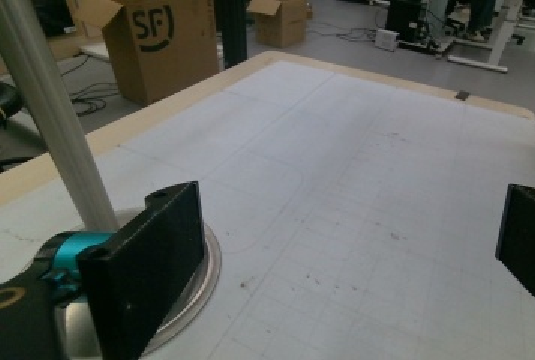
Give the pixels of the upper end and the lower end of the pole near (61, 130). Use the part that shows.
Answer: (5, 0) and (103, 234)
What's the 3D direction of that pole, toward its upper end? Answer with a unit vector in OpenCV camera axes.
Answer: x=0.01, y=-0.80, z=-0.59
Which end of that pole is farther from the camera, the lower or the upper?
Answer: Lower
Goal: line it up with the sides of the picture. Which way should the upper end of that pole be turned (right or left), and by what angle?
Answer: Turn it 23° right
